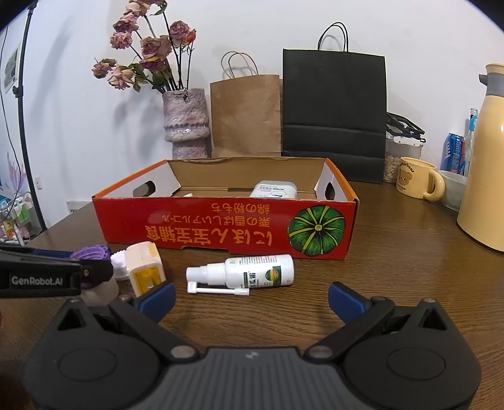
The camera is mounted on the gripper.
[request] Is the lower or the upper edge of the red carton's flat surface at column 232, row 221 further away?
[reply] lower
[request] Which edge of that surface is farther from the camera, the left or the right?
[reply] left
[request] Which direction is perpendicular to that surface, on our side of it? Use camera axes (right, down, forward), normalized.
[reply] (-0.16, 0.42, -0.89)
